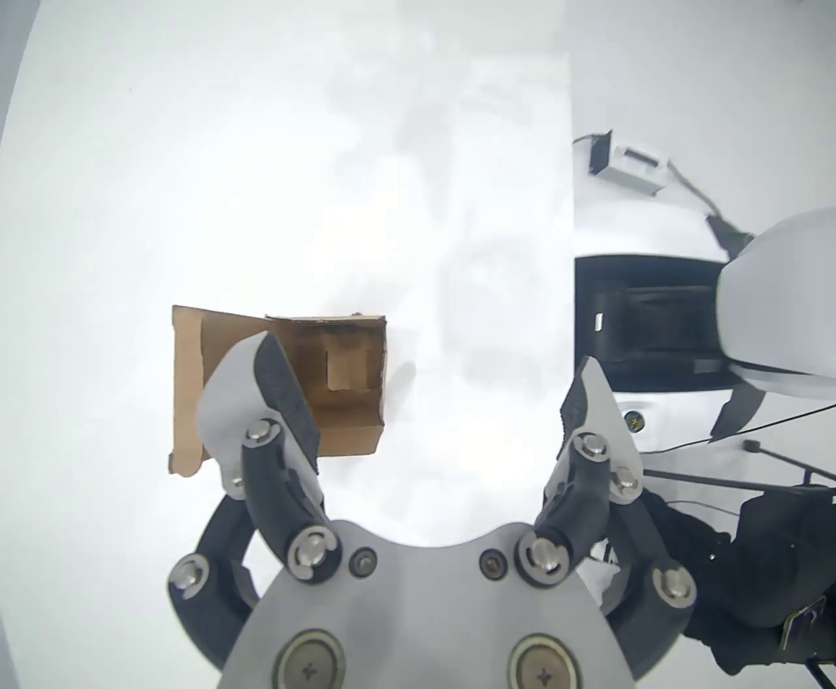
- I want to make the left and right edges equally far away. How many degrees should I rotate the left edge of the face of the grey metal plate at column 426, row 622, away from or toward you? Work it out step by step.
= Normal (right, down, forward): x=0.00, y=-0.84, z=-0.55
Result: Turn it away from me by 1 degree
